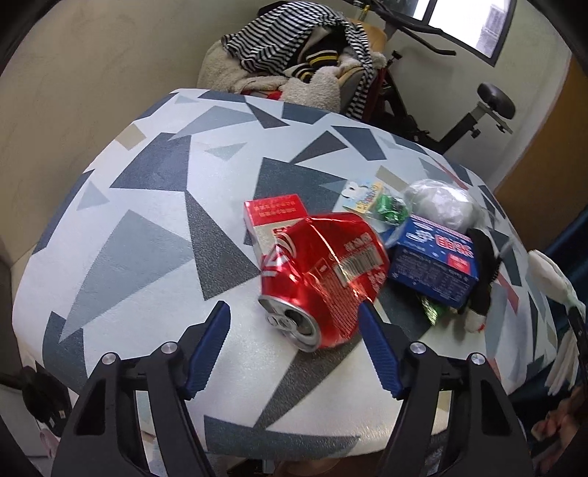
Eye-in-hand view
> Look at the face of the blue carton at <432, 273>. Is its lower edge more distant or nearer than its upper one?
More distant
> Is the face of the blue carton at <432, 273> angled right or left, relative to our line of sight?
Left
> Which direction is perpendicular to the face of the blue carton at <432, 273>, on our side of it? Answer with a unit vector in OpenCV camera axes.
[-0.60, 0.49, -0.63]
